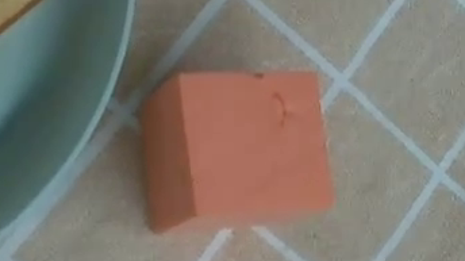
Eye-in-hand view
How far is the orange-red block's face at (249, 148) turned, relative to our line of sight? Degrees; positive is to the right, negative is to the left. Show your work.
Normal (right, down, forward): (0.35, -0.19, -0.92)
Result: 22

